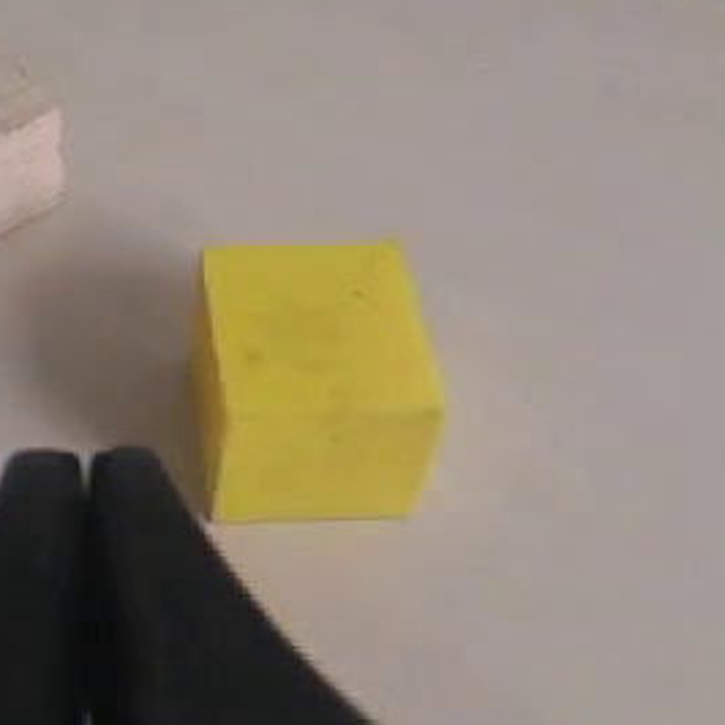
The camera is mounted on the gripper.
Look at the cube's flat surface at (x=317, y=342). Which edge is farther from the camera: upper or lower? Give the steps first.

Normal (right, down, forward): x=0.15, y=-0.57, z=-0.81
Result: upper

